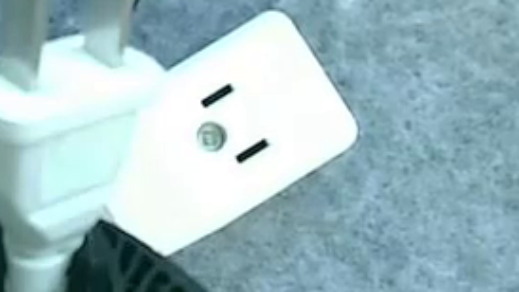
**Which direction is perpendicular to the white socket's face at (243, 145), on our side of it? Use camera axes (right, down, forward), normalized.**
x=0.25, y=-0.10, z=-0.96

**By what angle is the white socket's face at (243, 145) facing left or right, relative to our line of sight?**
13° right.

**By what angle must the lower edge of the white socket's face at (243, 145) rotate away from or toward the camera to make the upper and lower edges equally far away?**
Turn it 6° away from the camera.

